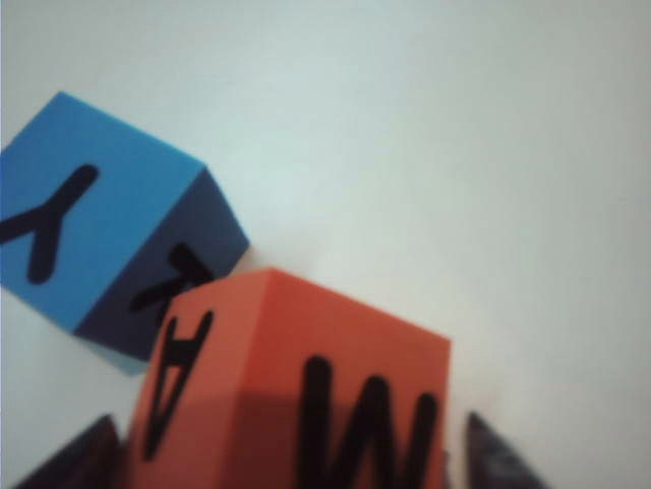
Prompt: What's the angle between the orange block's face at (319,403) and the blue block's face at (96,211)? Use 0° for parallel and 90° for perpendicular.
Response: 34°

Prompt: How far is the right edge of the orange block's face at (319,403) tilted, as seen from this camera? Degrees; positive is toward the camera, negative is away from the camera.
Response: -33

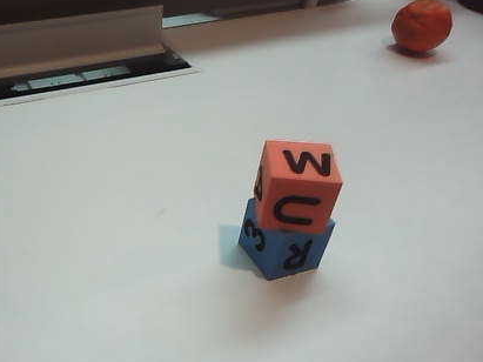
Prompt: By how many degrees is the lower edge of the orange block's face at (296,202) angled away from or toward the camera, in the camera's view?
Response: 38° away from the camera

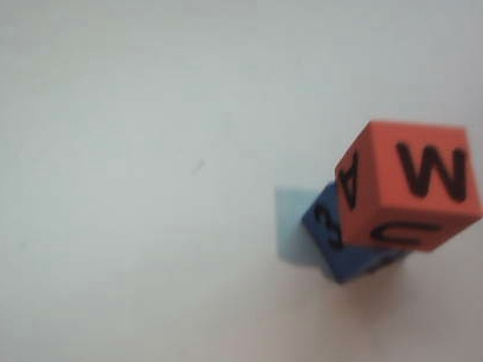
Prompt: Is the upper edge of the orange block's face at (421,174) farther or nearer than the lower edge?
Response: farther

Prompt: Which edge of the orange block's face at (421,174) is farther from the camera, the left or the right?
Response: the right edge

